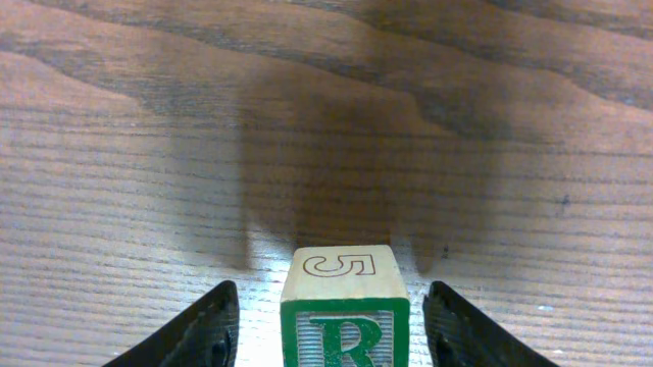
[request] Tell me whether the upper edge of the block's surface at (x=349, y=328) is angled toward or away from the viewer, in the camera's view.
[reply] Toward
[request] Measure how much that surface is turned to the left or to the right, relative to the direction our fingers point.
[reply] 2° left
